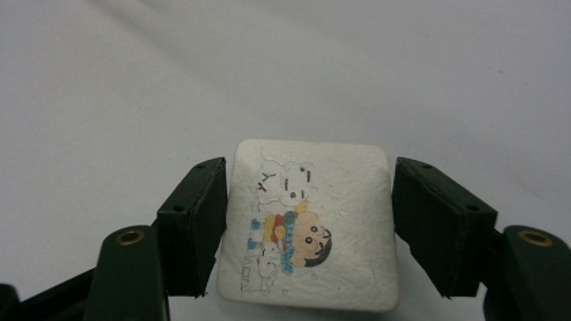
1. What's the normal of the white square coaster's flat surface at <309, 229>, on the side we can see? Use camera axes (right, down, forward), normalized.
(-0.01, -0.43, -0.90)
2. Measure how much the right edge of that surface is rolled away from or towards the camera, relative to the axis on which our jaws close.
towards by 2°
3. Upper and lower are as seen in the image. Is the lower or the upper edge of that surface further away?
upper
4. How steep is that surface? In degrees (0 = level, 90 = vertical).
5°
